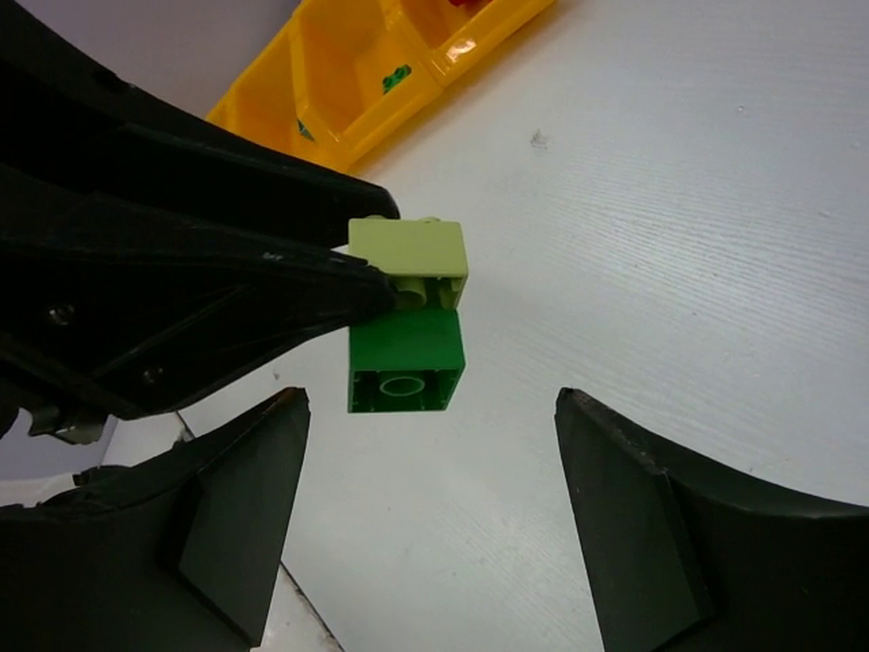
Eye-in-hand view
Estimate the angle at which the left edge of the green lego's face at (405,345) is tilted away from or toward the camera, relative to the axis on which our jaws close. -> 7 degrees toward
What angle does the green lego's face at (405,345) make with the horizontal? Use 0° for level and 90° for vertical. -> 46 degrees
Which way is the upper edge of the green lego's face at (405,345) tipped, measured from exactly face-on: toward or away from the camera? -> away
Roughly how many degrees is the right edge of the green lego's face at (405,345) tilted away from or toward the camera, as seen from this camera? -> 3 degrees away
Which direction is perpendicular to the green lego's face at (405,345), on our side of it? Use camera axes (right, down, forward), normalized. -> (0.11, -0.43, -0.90)
